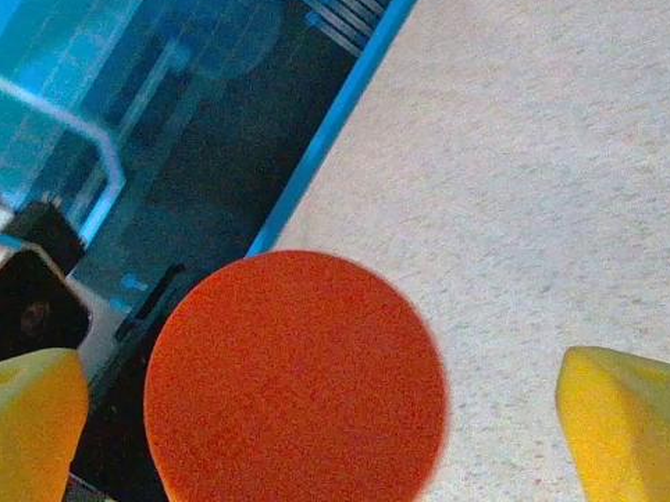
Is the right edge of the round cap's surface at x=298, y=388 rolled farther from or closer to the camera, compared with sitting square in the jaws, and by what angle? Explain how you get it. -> Normal (right, down, forward): (0.09, -0.45, -0.89)
Line between the fingertips: (1.00, -0.01, 0.03)
Result: Farther by 4°
